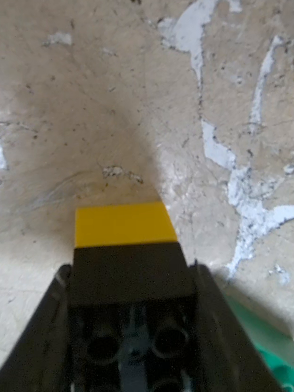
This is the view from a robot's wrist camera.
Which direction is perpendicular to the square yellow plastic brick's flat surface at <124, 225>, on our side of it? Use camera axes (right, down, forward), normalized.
x=0.01, y=-0.87, z=-0.50
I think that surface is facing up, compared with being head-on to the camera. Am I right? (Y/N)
Y
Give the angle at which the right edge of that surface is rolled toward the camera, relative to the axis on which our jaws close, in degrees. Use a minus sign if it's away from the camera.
0
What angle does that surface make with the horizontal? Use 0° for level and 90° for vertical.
87°
